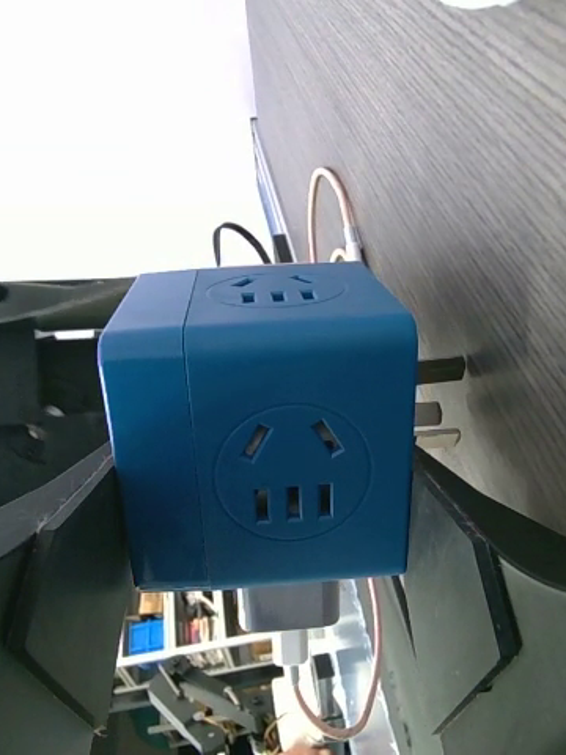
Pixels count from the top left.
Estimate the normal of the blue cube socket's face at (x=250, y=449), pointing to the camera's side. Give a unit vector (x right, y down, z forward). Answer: x=0.07, y=0.33, z=-0.94
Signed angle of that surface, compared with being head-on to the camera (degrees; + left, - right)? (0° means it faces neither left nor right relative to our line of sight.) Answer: -1
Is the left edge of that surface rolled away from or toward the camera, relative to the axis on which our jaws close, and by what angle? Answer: 4 degrees toward
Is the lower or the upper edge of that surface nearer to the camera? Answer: Upper
